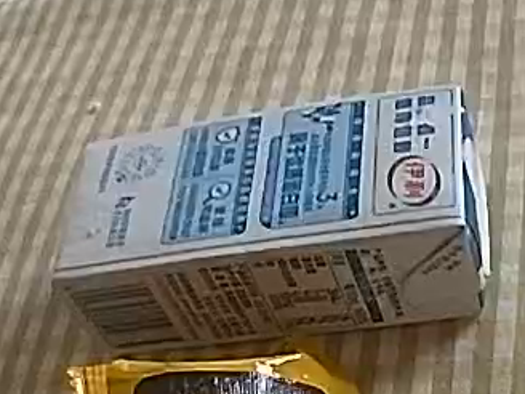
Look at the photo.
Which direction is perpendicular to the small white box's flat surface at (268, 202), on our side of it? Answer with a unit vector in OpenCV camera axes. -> [-0.30, -0.64, -0.70]
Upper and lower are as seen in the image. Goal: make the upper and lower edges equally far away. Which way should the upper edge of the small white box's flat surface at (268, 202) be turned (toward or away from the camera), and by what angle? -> Turn it 42 degrees toward the camera
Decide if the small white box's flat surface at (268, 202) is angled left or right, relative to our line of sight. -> Left
